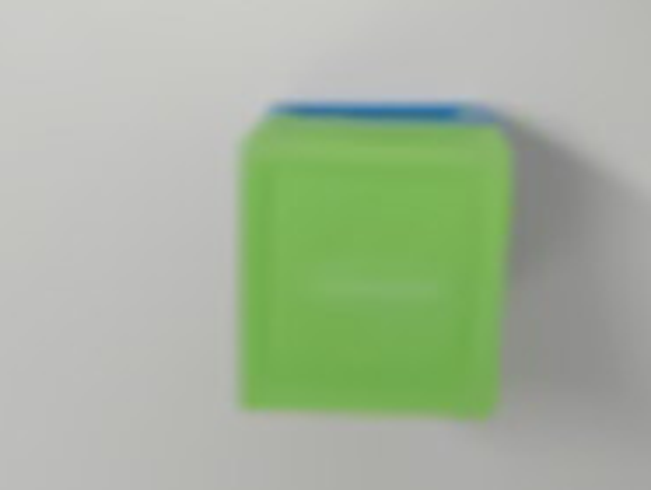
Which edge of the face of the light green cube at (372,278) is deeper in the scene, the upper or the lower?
The lower edge.

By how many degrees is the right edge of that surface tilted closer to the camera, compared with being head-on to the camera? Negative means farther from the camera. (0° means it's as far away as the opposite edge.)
-2

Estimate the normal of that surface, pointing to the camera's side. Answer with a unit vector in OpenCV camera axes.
x=0.00, y=0.12, z=-0.99

